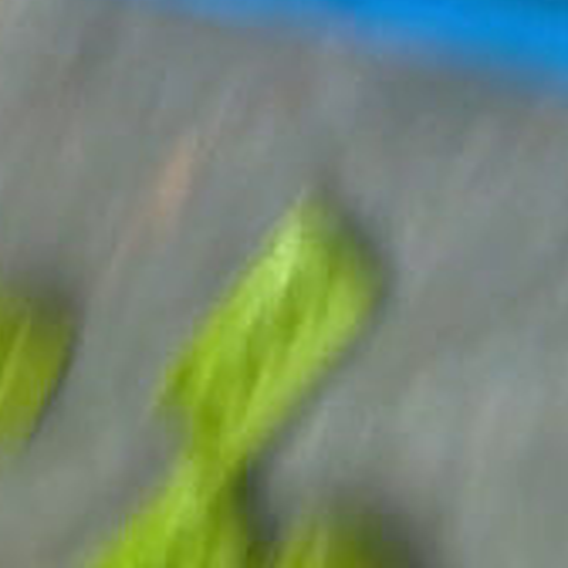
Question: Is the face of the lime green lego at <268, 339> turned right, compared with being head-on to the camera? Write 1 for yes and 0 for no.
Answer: 0

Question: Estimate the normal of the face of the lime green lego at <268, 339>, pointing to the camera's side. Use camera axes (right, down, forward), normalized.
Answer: (-0.59, -0.04, -0.80)

